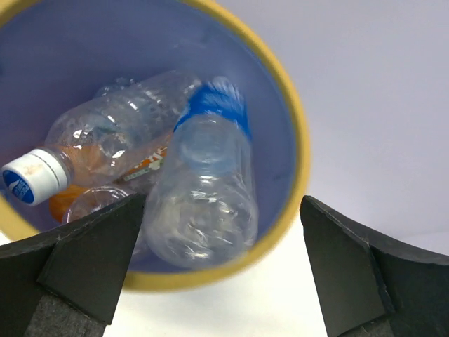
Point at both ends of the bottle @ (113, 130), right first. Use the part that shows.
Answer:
(197, 76) and (13, 194)
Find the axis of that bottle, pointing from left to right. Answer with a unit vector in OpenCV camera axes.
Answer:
(0.44, -0.56, 0.70)
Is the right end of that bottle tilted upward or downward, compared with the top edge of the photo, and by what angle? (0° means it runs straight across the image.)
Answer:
33° up.
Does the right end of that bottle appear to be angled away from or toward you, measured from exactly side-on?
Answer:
Away.
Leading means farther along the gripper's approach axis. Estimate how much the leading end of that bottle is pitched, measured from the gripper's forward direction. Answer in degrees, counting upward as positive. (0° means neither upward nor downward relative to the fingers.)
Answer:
-12
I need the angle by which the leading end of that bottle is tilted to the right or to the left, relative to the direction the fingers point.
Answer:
25° right.
